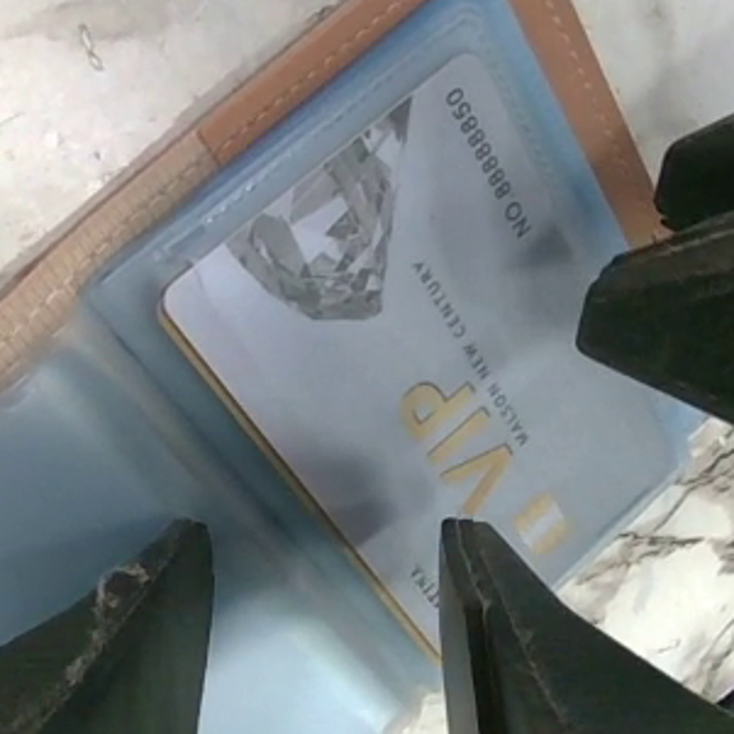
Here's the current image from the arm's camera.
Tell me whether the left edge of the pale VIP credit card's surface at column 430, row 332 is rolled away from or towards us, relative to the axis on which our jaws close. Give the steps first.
Normal (right, down, forward): [0.46, 0.25, -0.85]
Line between the fingertips: [1.00, 0.00, 0.00]
Result: Towards.
